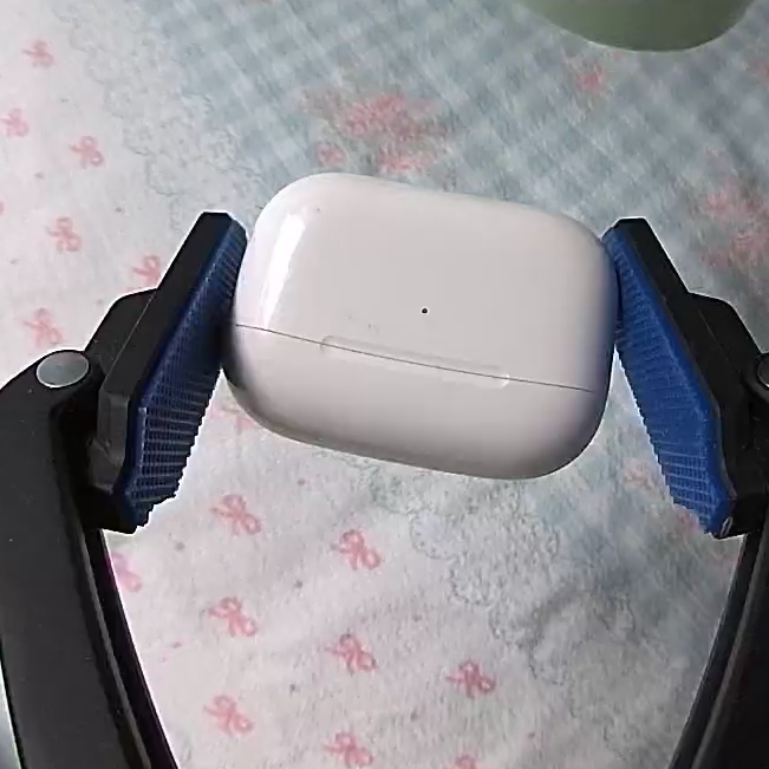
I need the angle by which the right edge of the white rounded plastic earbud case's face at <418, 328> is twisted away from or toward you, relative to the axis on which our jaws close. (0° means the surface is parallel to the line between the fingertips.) away by 3°
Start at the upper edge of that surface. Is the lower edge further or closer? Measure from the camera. closer
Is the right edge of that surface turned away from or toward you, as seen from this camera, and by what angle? away by 3°
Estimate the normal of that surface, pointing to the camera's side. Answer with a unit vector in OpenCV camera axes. [0.00, -0.13, -0.99]
